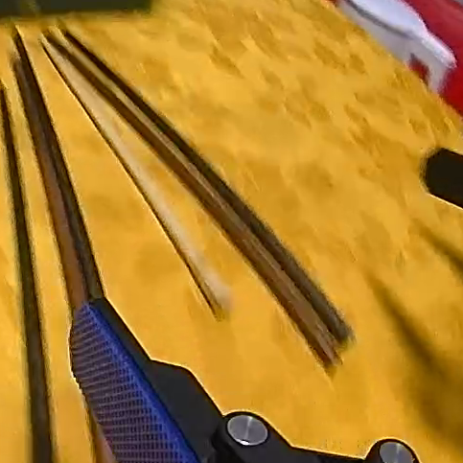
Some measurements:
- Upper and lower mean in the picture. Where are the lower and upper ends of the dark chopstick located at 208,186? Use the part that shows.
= 344,355 and 53,30
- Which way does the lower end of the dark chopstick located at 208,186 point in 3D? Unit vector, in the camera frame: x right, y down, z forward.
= [0.62, 0.68, -0.38]
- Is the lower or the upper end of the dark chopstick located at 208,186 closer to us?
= lower
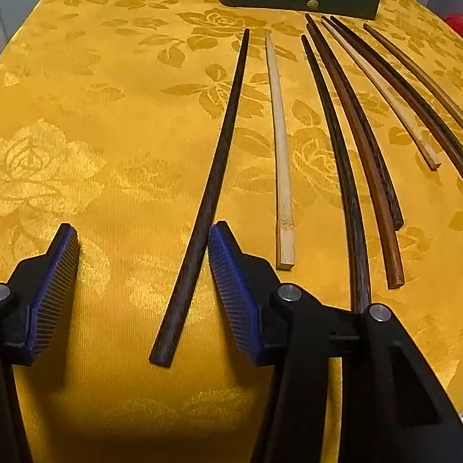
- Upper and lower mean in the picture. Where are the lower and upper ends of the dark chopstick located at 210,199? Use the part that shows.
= 157,365 and 246,28
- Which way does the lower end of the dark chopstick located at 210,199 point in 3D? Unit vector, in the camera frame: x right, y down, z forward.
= [-0.17, 0.84, -0.52]
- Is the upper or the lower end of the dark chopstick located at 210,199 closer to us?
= lower
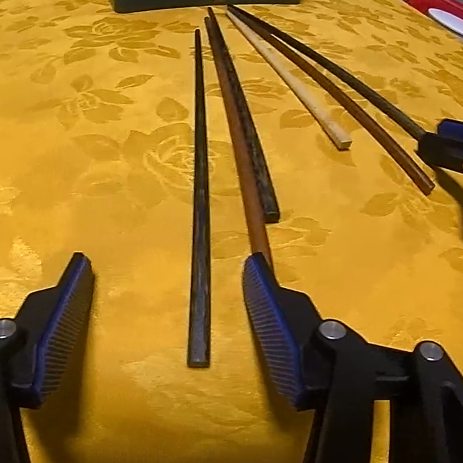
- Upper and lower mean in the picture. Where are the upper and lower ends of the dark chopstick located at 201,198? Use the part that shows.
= 197,28 and 198,367
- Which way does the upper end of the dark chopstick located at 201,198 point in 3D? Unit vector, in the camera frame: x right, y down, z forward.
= [-0.05, -0.82, 0.57]
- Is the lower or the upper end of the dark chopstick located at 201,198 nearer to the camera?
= lower
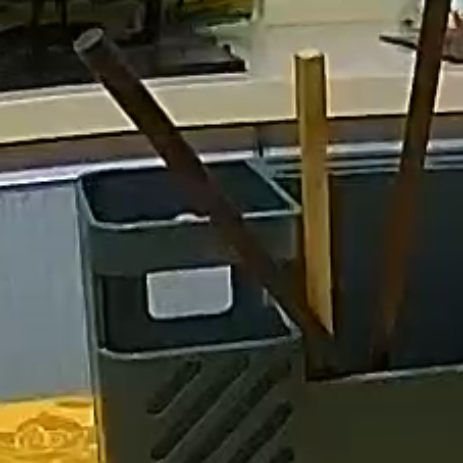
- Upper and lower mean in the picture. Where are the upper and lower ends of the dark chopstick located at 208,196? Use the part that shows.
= 82,34 and 332,360
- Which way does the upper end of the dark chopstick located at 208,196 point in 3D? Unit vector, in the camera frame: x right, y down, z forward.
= [-0.49, -0.64, -0.59]
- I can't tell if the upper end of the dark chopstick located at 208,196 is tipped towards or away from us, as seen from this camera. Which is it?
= towards
